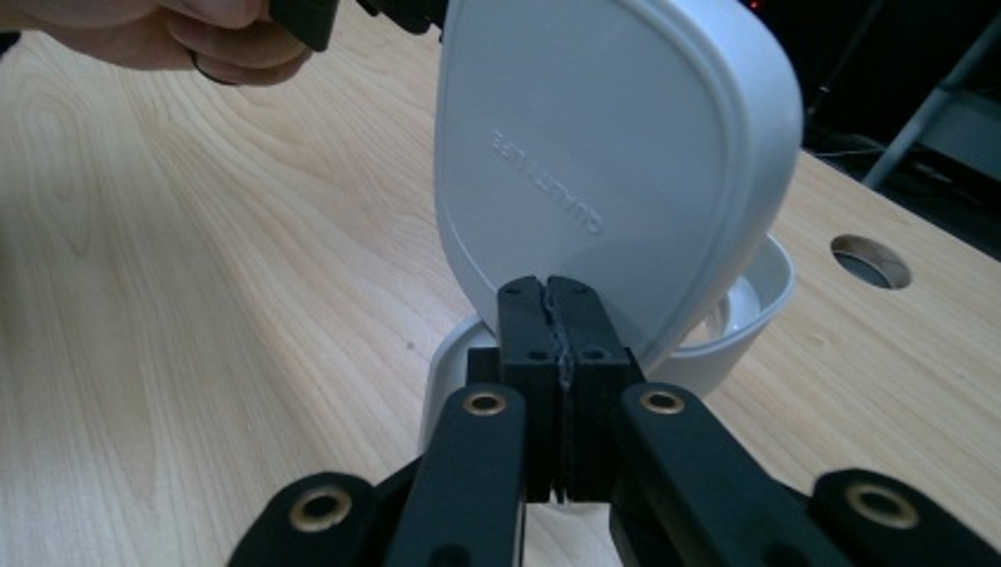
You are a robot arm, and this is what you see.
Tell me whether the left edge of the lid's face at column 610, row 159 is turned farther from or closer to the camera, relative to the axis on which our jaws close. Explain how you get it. Normal (right, down, forward): x=-0.74, y=0.35, z=-0.58
Line between the fingertips: x=1.00, y=0.01, z=0.01
Result: Farther from the camera.
